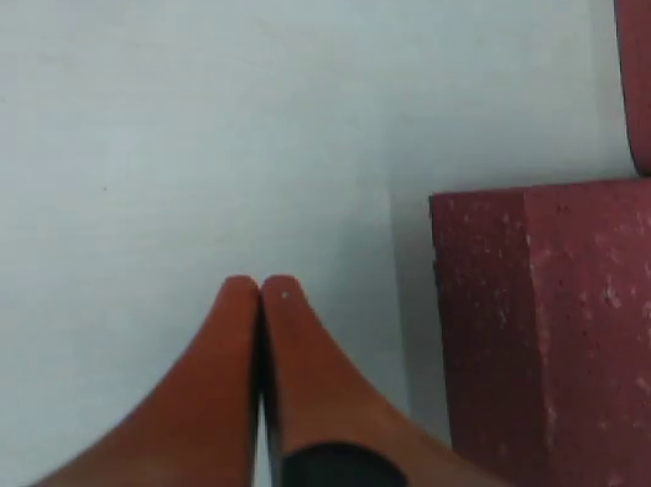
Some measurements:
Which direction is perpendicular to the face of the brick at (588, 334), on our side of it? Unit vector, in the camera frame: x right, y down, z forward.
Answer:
(0.49, 0.05, -0.87)
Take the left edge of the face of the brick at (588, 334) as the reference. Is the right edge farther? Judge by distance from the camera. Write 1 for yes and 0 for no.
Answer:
1
